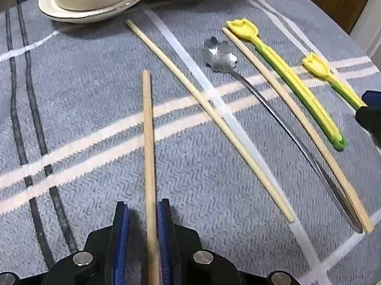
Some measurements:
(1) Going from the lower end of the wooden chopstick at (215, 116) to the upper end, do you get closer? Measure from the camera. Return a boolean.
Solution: false
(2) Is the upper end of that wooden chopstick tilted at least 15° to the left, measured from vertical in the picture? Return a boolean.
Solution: true
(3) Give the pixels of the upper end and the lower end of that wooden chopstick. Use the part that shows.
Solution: (127, 20) and (292, 222)
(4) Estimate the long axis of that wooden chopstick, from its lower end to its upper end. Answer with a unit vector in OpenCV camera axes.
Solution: [-0.57, -0.77, 0.30]
